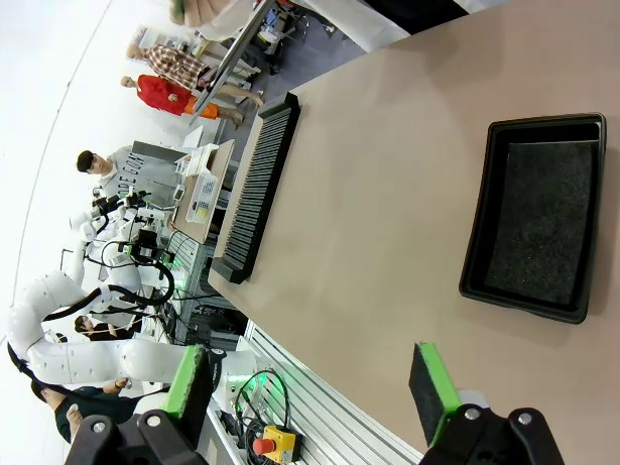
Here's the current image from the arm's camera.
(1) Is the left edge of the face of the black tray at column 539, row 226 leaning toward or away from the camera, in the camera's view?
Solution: away from the camera
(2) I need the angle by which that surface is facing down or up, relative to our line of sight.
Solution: 19 deg up
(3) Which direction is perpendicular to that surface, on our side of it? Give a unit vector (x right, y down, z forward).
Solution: [-0.83, -0.27, -0.49]
